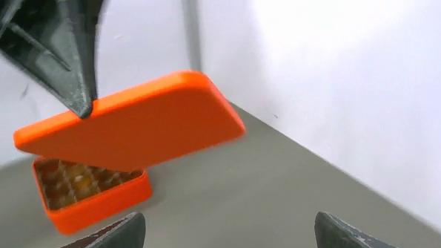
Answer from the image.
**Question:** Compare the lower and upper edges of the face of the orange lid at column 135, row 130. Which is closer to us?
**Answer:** upper

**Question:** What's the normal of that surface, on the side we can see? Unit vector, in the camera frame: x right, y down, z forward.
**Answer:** [0.16, 0.89, -0.42]

